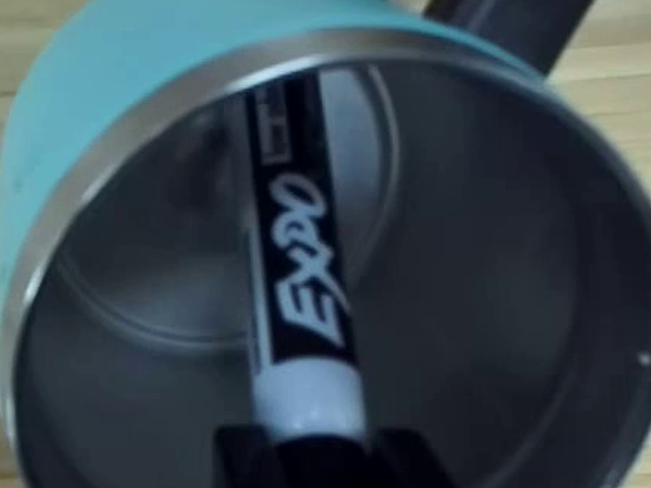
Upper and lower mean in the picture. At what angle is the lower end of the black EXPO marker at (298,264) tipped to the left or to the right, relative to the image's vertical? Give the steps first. Ends: lower (317,446); upper (278,77)
Result: Right by 6°
